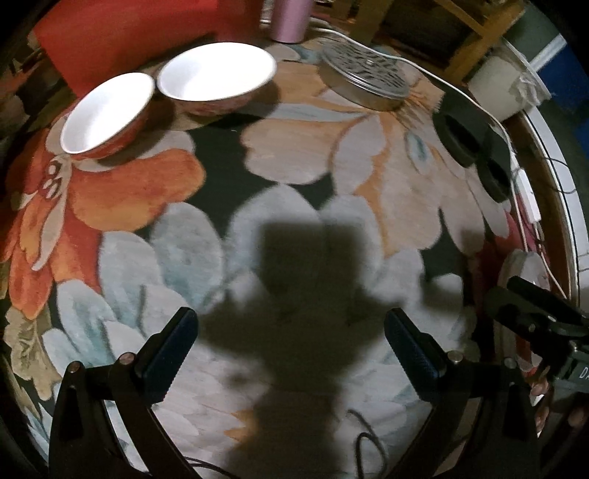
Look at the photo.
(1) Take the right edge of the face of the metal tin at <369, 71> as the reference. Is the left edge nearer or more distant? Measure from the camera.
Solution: nearer
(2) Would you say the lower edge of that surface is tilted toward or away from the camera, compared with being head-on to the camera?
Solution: toward
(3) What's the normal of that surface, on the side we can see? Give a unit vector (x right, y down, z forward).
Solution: (0.20, -0.27, -0.94)
